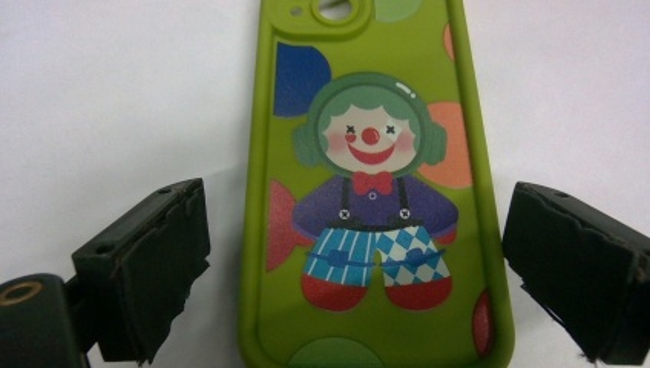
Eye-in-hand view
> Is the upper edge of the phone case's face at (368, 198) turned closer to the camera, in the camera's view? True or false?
false
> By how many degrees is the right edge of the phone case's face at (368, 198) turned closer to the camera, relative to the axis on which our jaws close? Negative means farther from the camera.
0
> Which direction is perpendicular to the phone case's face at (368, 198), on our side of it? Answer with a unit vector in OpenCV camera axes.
(0.01, -0.29, -0.96)
